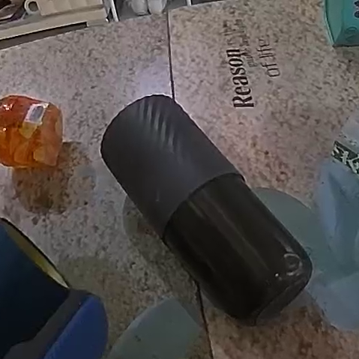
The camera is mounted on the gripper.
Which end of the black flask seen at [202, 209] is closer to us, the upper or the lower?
lower
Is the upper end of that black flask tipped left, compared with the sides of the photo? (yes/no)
yes
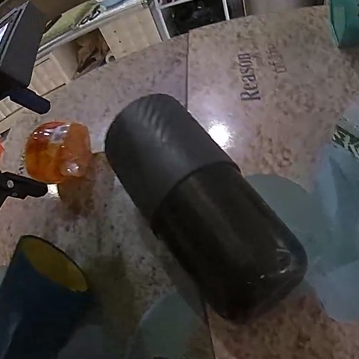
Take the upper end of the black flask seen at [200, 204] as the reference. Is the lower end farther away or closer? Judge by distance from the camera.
closer
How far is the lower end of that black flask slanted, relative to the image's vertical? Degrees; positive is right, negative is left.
37
